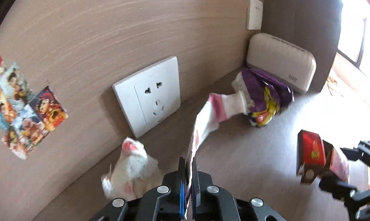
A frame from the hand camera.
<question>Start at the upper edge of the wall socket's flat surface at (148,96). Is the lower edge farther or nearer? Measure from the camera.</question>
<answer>Farther</answer>
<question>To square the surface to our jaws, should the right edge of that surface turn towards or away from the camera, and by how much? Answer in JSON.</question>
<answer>{"turn": "towards", "degrees": 46}</answer>
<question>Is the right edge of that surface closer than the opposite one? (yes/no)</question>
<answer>No</answer>
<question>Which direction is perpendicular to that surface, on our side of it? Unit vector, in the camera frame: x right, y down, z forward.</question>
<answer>x=0.72, y=0.42, z=-0.55</answer>
